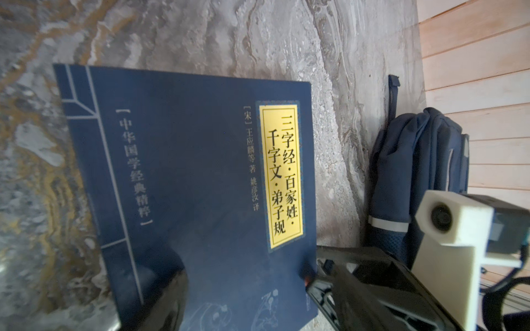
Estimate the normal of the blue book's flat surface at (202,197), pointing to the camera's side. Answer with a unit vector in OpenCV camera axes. [0.58, 0.08, -0.81]
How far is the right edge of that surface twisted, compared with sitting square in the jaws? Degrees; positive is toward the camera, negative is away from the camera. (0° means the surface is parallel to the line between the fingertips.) -33
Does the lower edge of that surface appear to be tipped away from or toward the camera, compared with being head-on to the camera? away from the camera
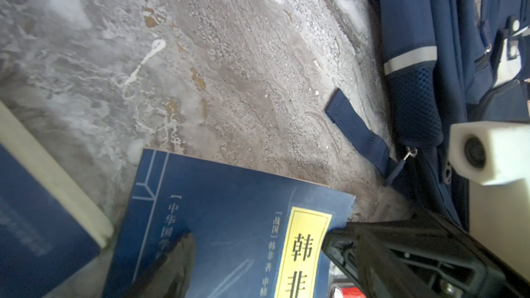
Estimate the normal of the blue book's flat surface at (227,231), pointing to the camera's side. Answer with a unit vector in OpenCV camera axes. [0.39, 0.10, -0.92]
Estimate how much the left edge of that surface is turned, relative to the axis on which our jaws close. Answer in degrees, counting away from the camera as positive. -25
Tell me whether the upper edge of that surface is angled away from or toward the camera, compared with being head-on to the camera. toward the camera
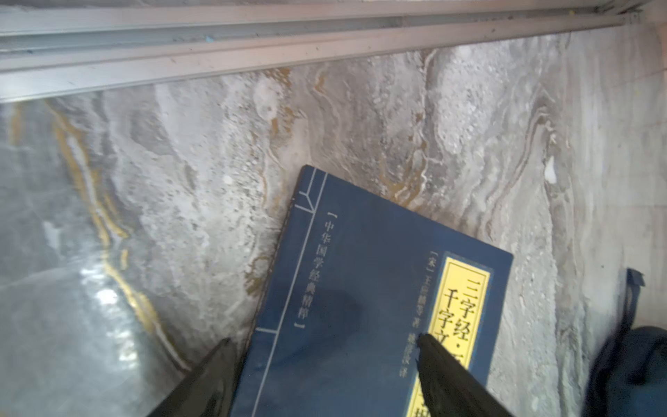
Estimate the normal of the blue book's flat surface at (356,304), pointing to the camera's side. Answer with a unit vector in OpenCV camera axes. [0.35, -0.05, -0.94]
